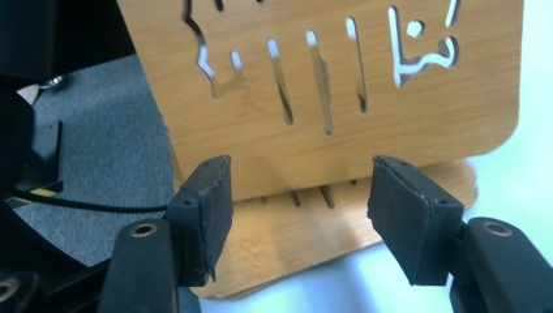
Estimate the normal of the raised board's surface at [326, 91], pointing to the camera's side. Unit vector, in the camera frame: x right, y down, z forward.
x=-0.08, y=0.35, z=-0.93
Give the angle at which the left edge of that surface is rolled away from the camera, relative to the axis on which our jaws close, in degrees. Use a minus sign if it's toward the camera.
5
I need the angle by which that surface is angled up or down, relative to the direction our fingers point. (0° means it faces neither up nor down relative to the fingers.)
3 degrees down.
